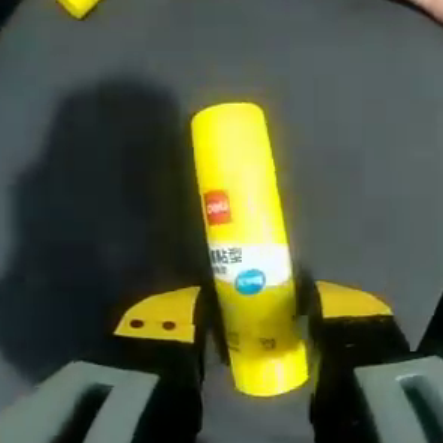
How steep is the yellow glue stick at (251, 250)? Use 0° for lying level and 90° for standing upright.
2°

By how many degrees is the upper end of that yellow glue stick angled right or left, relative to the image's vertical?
Left by 10°

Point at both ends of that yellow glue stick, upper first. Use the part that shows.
(227, 102) and (277, 396)

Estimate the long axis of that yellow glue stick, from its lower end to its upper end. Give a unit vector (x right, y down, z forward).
x=-0.16, y=-0.99, z=0.00

